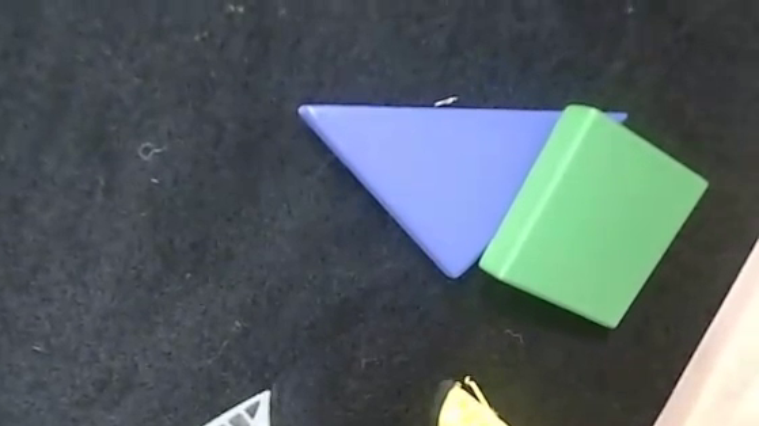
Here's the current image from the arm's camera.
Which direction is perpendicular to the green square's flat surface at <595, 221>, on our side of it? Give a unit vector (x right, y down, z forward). [0.20, 0.12, -0.97]
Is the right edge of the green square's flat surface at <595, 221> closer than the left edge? no
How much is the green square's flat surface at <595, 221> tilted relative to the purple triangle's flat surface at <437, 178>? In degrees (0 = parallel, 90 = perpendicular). 9 deg
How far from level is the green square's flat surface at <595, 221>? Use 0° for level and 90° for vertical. 7 deg
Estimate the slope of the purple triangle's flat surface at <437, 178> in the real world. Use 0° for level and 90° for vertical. 3 deg
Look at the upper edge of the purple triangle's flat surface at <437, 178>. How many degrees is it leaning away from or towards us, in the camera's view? 1 deg towards
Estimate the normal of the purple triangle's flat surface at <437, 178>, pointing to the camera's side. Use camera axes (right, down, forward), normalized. [0.06, 0.06, -1.00]
